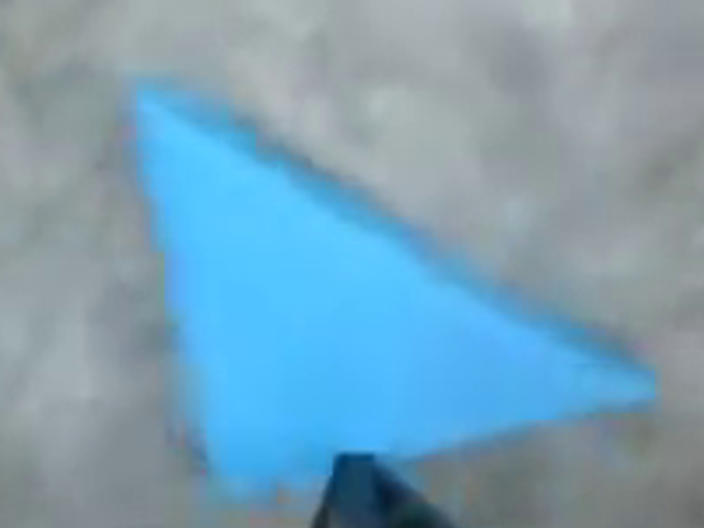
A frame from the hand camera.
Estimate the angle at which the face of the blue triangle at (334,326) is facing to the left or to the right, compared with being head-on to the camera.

15 degrees to the right

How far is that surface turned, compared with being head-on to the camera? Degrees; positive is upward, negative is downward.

-22

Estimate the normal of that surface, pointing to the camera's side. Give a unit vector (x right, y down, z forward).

x=0.24, y=0.32, z=-0.91

